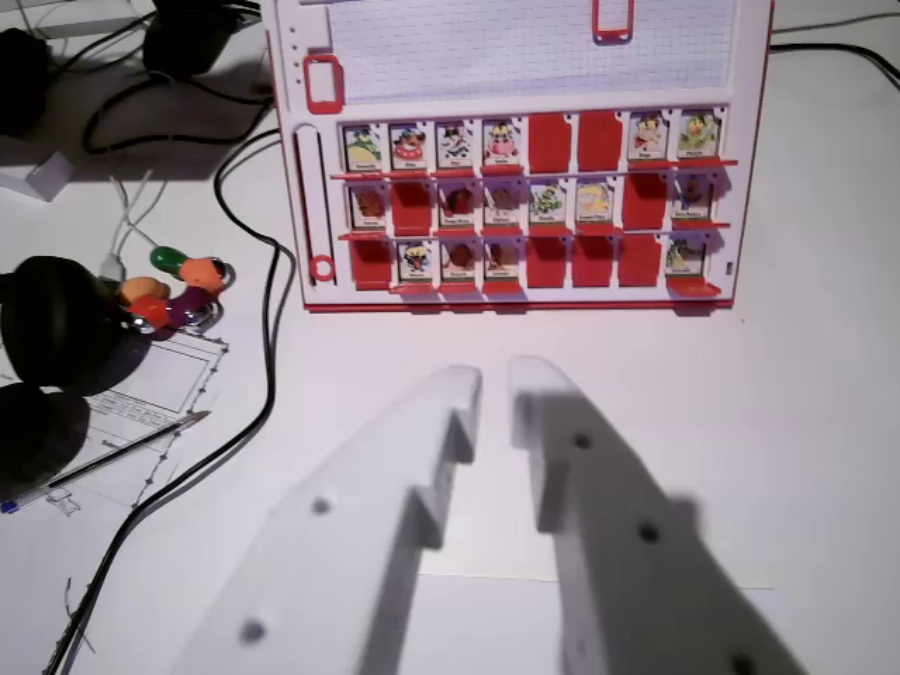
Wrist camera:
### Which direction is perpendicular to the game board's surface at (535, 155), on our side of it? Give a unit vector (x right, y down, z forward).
(-0.09, 0.35, -0.93)

